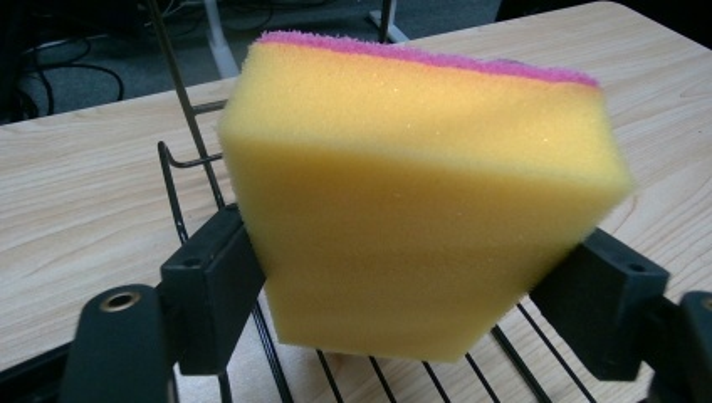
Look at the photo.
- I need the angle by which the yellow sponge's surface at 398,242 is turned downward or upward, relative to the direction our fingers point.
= Downward by 34°
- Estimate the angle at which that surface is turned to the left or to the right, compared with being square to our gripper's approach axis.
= To the left by 7°
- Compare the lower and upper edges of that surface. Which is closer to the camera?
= The upper edge
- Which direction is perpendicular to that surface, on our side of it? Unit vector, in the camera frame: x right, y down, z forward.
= (-0.10, 0.77, -0.62)
